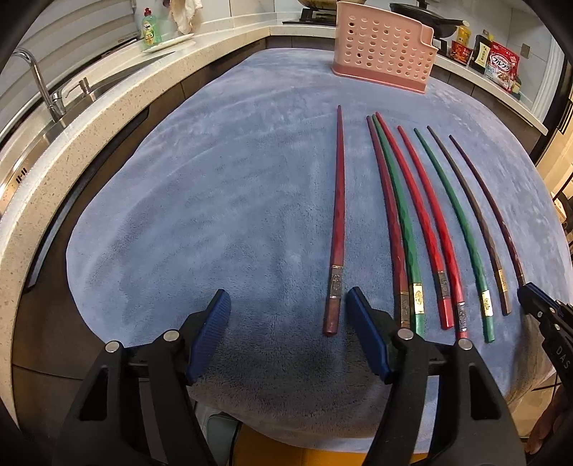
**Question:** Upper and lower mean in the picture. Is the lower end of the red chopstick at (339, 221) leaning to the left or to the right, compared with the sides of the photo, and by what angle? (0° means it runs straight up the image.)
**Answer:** 2° to the left

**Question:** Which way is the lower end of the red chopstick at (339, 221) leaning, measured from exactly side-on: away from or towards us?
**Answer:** towards us

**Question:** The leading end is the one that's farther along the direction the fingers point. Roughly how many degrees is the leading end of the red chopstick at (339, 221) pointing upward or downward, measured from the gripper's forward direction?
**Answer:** 44° upward

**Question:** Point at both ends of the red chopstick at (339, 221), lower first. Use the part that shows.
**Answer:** (329, 336) and (338, 105)

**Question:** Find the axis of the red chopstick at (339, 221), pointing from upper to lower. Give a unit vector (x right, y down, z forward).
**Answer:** (-0.16, 0.85, -0.50)

